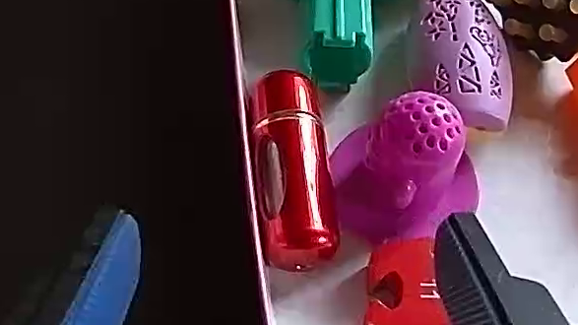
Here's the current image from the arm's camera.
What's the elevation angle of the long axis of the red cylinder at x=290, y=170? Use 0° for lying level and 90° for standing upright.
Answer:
2°
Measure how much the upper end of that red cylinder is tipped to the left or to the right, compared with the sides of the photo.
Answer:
To the left by 8°
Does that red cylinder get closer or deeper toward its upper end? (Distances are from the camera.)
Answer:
Deeper
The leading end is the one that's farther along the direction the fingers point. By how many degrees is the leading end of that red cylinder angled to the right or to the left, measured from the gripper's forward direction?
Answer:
To the left by 8°
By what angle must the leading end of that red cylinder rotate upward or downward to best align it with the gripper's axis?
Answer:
Turn it downward by 35°
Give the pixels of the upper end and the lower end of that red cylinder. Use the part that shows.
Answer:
x=277, y=70 and x=304, y=270
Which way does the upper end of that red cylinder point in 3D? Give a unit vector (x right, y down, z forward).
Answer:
(-0.12, -0.86, 0.49)
